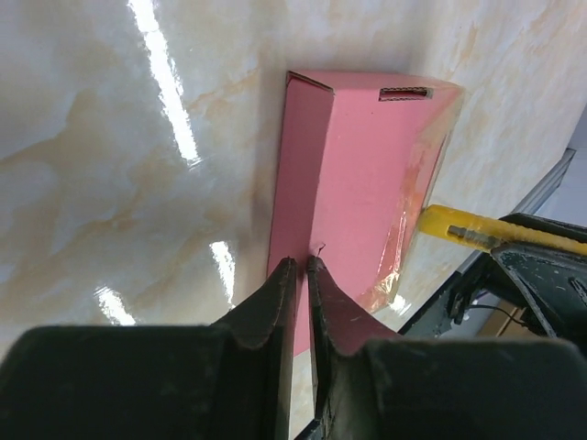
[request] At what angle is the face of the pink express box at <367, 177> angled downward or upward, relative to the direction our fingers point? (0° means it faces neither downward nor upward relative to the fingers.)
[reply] Upward by 14 deg.
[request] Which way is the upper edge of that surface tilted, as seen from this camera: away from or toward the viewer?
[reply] Toward the viewer.
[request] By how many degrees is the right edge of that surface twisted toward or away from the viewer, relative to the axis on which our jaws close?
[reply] Away from the viewer by 40 deg.
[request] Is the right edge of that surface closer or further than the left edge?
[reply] Further.
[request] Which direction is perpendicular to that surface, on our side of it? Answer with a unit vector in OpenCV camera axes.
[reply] [0.63, 0.45, -0.64]
